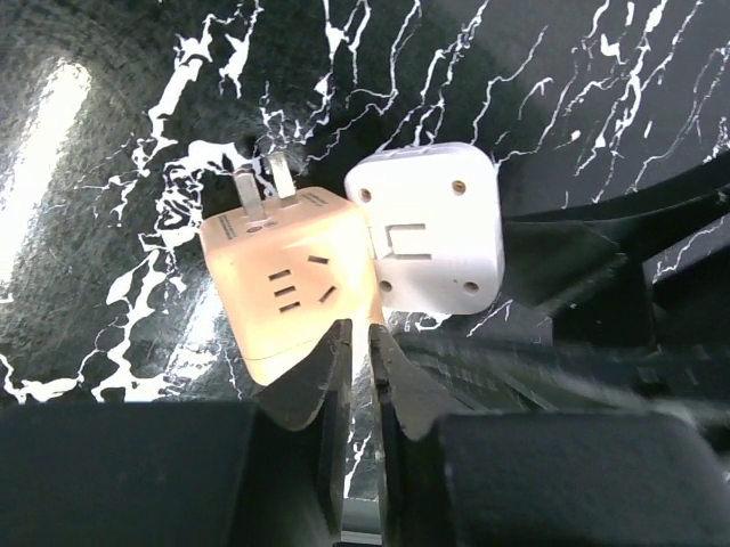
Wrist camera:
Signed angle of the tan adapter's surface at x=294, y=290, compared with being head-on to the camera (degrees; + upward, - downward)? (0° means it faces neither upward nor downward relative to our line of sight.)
-16

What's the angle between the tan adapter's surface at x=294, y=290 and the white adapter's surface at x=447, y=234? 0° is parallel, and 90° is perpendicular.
49°

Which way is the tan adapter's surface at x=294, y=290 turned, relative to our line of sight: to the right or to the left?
right

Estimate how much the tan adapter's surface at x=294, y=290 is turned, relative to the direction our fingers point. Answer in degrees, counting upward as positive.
35

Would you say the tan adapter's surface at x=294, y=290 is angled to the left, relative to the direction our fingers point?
no

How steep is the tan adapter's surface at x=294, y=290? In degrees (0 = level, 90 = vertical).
5°

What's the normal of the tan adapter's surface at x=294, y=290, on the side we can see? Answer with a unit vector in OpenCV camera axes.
[0.36, 0.23, -0.90]

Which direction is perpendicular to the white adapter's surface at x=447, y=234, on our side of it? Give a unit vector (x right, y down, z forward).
[-0.43, 0.45, -0.78]

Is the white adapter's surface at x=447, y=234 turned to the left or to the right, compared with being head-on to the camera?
left

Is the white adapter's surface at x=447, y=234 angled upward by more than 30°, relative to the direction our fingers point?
no

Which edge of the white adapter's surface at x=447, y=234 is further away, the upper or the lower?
lower

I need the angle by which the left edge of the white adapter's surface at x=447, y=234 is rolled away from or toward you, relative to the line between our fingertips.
25° away

